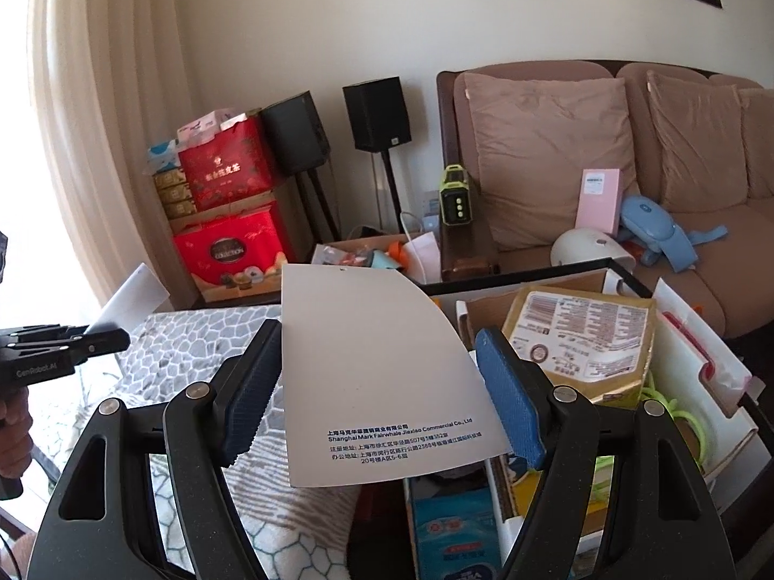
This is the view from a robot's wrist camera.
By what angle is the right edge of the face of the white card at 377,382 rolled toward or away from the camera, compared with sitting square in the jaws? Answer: 7° away
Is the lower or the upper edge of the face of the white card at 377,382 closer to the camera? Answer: lower
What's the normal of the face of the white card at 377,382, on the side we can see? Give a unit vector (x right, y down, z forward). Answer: x=0.13, y=-0.72, z=-0.68
